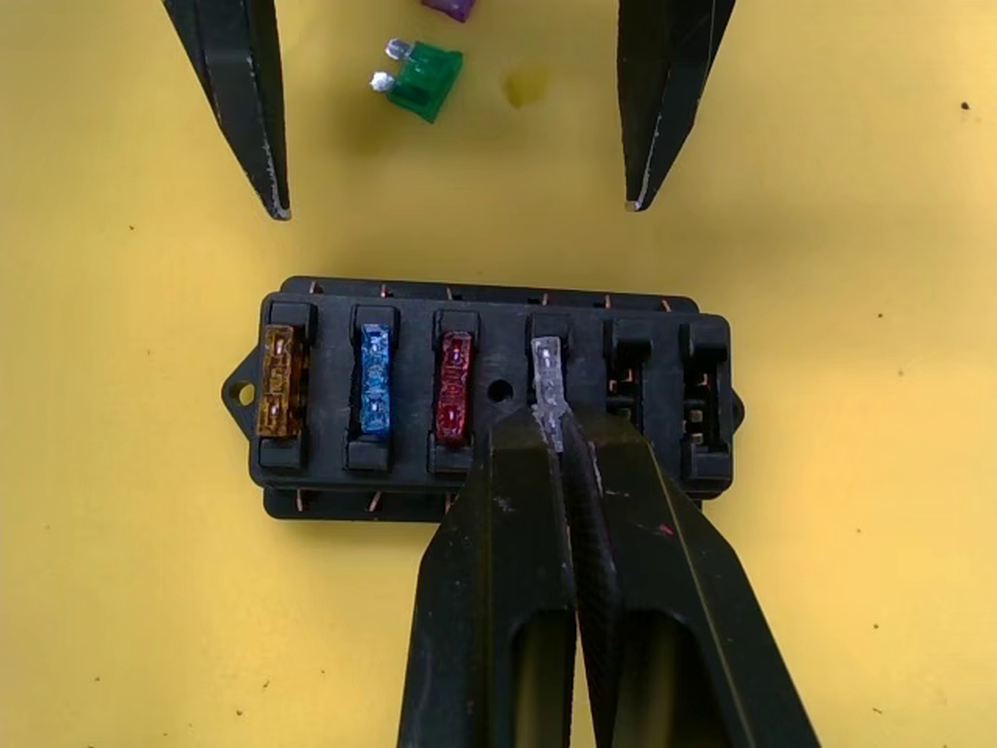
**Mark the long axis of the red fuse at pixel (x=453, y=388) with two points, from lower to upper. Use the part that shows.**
(x=448, y=446) and (x=459, y=332)

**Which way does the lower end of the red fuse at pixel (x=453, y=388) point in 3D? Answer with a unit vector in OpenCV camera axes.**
[-0.08, 0.97, -0.21]

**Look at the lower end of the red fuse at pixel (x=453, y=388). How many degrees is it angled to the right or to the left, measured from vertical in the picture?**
5° left

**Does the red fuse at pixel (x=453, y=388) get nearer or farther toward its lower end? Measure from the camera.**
nearer

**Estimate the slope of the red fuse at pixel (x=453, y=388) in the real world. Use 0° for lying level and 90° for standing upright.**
2°

